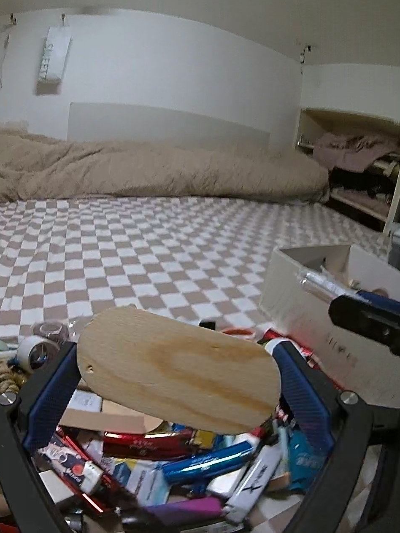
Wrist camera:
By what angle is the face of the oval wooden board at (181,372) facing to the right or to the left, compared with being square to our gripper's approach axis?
3 degrees left
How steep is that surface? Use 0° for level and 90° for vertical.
44 degrees
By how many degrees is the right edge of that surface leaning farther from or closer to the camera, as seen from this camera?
0 degrees
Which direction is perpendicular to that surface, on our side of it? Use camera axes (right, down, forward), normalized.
x=0.06, y=-0.29, z=-0.95
